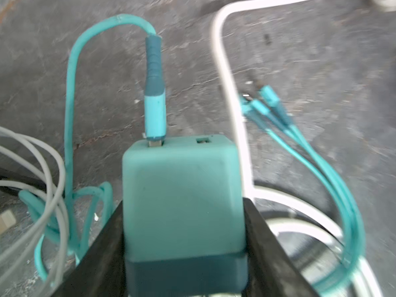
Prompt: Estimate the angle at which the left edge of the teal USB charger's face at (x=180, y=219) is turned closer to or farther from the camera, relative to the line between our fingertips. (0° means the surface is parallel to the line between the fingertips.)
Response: Closer by 1 degree.

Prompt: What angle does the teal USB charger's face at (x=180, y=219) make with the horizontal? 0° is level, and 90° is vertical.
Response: 7 degrees.

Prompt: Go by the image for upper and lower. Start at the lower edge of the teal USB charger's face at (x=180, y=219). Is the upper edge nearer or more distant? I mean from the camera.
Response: Nearer.

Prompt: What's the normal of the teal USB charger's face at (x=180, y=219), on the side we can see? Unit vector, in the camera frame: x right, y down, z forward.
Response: x=0.08, y=0.15, z=-0.99

